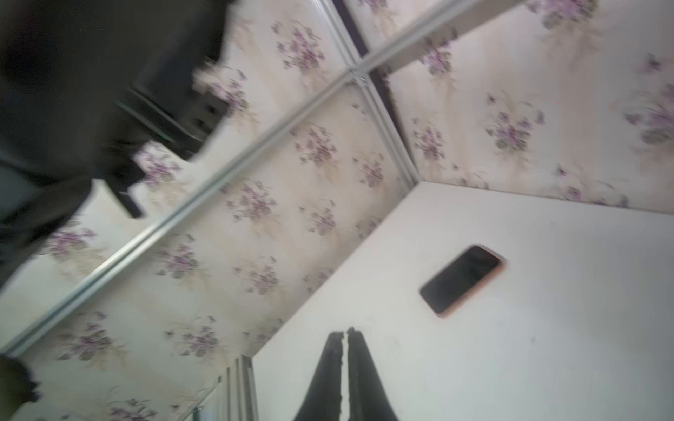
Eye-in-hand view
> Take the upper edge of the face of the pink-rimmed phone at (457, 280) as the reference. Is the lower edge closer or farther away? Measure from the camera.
Closer.
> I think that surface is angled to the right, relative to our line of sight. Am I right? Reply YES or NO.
NO
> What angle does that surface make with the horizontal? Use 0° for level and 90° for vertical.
1°.
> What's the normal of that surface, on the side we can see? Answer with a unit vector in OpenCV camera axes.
x=-0.56, y=-0.72, z=-0.41
